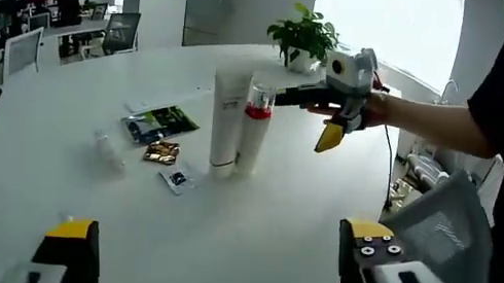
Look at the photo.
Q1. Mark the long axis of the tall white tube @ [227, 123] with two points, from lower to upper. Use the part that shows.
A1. [220, 177] and [235, 69]

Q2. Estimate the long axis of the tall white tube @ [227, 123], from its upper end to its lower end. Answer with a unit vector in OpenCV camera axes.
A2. [-0.18, 0.82, 0.55]

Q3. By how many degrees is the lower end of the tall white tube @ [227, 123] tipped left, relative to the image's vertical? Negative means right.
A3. 8

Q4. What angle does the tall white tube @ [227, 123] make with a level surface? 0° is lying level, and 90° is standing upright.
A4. 88 degrees

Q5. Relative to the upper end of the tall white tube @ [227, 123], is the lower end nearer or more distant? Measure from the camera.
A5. more distant

